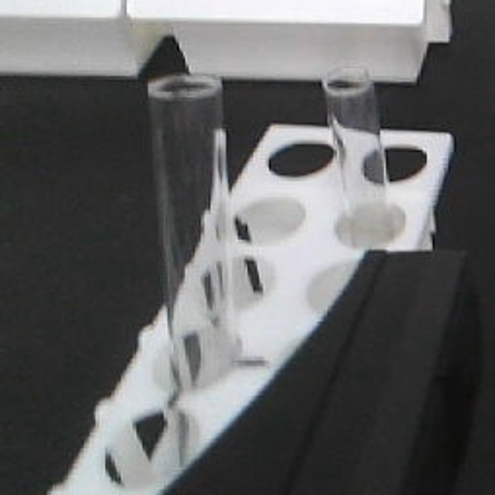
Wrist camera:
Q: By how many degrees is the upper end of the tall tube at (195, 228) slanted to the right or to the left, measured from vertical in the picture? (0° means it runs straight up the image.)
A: 5 deg to the left.
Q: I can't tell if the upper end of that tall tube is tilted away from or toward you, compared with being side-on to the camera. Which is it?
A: Toward me.
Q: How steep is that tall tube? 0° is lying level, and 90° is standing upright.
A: 72 deg.
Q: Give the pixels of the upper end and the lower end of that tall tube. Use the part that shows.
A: (182, 75) and (208, 386)
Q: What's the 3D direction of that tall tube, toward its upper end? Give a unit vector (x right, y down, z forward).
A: x=-0.09, y=-0.90, z=-0.43
